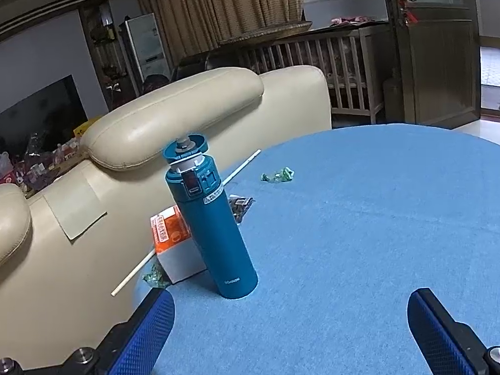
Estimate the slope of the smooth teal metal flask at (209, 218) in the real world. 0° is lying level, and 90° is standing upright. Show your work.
Ends: upper (179, 138); lower (242, 297)
Axis, lower to upper (right, down, forward): (-0.25, -0.85, -0.46)
Up: (-0.25, -0.85, -0.47)
Result: 89°

